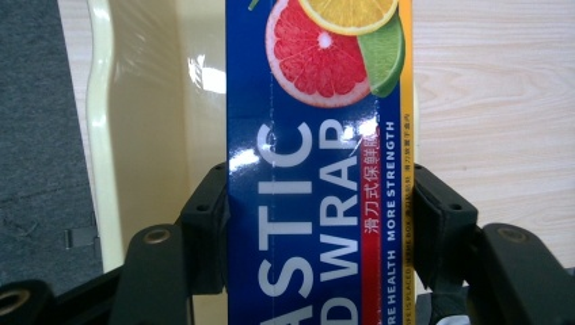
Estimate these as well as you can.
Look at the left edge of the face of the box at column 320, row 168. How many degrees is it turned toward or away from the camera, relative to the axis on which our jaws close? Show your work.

Normal (right, down, forward): (0.03, -0.01, -1.00)
Line between the fingertips: (1.00, 0.00, 0.00)
Result: Toward by 2 degrees

